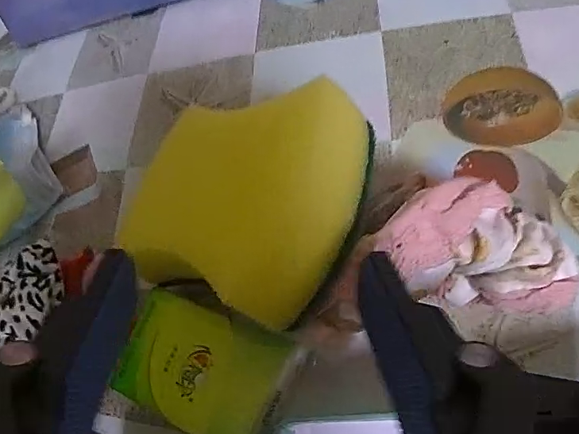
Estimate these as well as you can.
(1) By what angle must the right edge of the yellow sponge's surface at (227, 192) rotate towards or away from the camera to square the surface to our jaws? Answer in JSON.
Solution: {"turn": "away", "degrees": 41}
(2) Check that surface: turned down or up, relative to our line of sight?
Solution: Up
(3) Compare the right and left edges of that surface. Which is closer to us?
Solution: Right
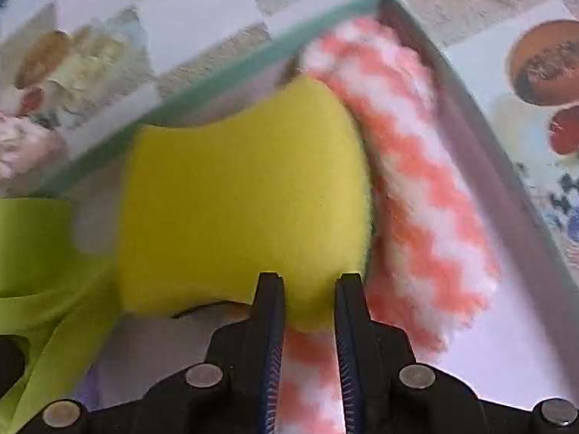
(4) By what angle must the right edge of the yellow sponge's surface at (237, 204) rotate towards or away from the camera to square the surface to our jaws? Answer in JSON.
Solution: {"turn": "away", "degrees": 28}
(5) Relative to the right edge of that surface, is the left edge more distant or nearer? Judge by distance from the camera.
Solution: More distant
